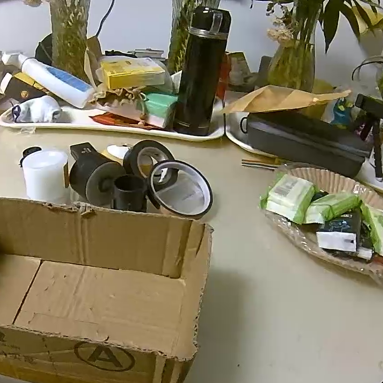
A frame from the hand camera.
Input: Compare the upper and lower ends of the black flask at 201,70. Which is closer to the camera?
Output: Upper
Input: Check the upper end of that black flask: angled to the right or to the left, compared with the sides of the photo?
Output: Right
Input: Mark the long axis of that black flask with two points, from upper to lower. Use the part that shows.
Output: 213,7 and 188,134
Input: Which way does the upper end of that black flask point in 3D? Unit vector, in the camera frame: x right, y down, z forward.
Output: x=0.17, y=-0.81, z=-0.56
